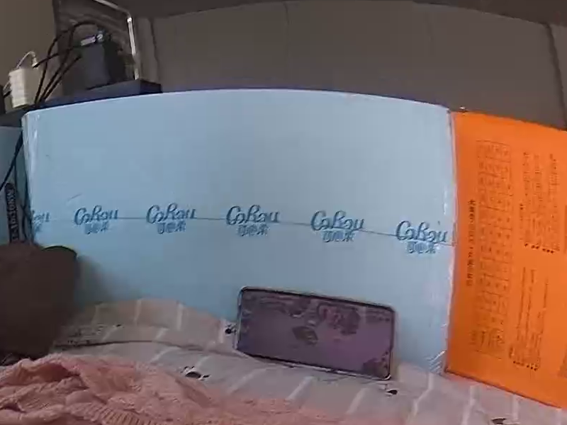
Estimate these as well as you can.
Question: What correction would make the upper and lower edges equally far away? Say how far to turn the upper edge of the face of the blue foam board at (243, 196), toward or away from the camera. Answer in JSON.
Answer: {"turn": "toward", "degrees": 2}

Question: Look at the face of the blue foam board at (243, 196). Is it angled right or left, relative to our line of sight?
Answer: left

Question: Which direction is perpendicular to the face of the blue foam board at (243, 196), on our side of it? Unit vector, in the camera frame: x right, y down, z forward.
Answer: (-0.10, -0.02, -0.99)

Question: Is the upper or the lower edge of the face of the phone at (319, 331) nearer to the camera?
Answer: the lower edge

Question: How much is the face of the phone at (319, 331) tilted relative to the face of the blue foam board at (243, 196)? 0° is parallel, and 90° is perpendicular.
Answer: 28°

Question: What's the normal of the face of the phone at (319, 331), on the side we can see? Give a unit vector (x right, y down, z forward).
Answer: (-0.08, -0.49, -0.87)

